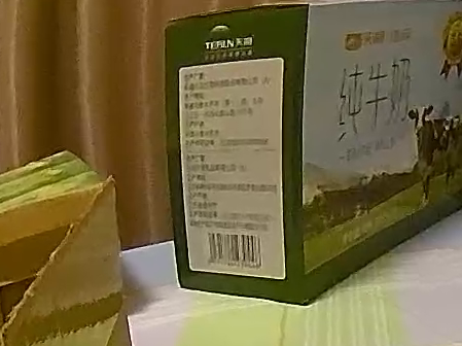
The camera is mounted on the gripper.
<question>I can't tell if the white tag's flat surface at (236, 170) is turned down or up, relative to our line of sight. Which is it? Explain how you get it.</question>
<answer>Normal (right, down, forward): [-0.66, 0.22, -0.72]
Result: Down.</answer>
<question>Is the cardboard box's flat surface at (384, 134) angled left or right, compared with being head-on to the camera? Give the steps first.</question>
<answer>Normal (right, down, forward): [0.75, 0.06, -0.66]
Result: Right.</answer>
